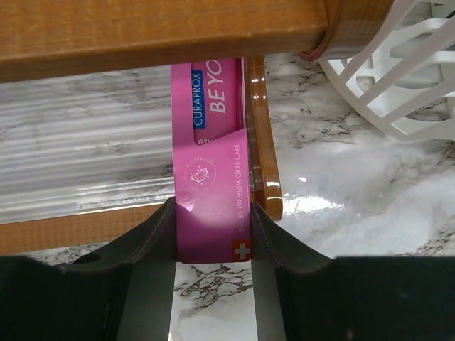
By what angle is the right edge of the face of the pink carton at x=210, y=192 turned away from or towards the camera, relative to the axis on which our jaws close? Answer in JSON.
{"direction": "towards", "degrees": 2}

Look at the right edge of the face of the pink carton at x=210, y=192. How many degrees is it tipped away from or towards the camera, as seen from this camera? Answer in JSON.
{"direction": "towards", "degrees": 6}

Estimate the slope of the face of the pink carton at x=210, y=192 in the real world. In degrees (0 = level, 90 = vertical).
5°.

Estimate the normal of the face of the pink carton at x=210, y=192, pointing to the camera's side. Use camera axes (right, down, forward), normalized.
(-0.04, -0.10, -0.99)

